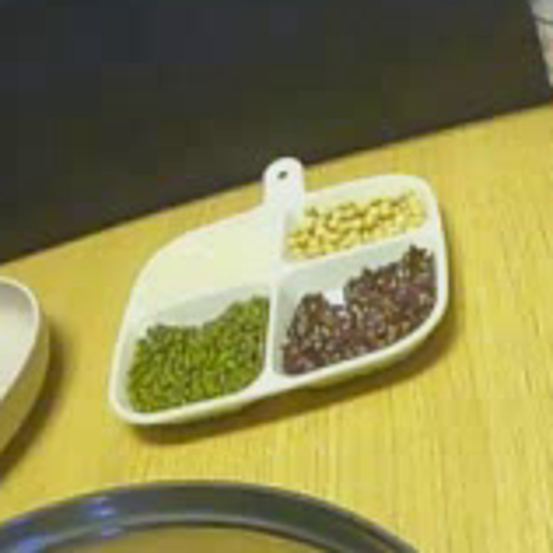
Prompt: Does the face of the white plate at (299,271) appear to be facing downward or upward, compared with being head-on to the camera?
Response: up

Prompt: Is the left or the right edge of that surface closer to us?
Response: right

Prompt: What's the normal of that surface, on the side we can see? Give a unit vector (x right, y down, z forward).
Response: [-0.38, -0.78, -0.50]

